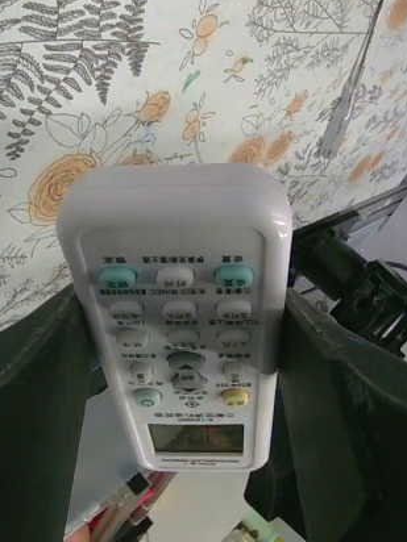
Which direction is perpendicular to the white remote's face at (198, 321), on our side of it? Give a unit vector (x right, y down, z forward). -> [-0.02, 0.75, -0.66]
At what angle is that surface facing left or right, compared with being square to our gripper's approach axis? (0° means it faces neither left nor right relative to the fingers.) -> 2° left.
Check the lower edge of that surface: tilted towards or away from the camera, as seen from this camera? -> Away.
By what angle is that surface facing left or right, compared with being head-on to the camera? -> 2° left.
